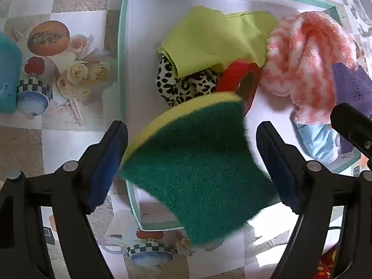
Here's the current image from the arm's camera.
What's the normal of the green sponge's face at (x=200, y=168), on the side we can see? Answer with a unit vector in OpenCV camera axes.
(0.06, 0.33, -0.94)
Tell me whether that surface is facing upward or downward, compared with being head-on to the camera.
Down
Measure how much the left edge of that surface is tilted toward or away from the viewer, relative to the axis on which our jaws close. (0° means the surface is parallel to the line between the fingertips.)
4 degrees toward
